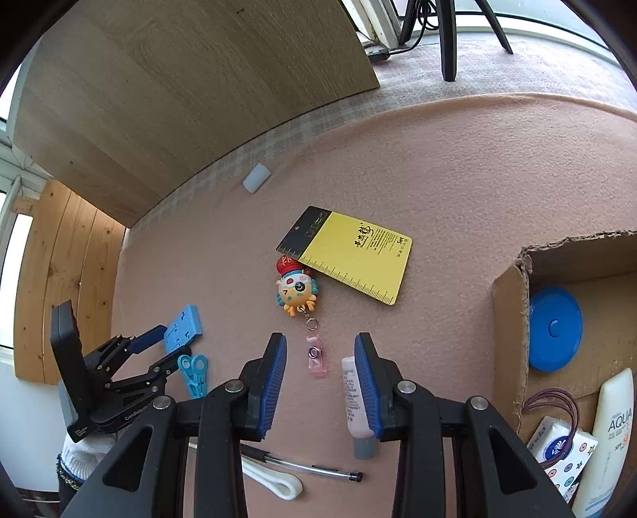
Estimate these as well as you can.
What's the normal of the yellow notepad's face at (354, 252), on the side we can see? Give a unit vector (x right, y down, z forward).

x=-0.33, y=-0.44, z=-0.83

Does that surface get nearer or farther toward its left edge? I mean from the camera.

Farther.

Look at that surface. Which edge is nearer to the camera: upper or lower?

The lower edge.

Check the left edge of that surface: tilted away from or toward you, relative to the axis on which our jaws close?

Away from me.

